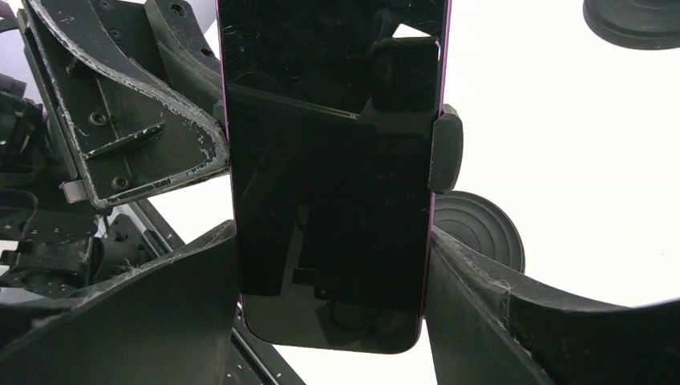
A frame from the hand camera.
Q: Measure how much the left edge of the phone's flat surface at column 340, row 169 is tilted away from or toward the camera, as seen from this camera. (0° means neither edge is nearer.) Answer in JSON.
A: {"direction": "away", "degrees": 5}
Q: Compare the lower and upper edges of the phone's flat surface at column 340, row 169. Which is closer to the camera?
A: Upper
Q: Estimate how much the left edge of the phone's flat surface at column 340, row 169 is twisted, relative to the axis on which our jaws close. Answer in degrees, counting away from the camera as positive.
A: 6
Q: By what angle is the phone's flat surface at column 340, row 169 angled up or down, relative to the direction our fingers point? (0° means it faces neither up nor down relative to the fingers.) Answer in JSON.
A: {"direction": "up", "degrees": 33}
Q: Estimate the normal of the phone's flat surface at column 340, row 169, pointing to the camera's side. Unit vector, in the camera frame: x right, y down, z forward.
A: [-0.09, 0.30, -0.95]
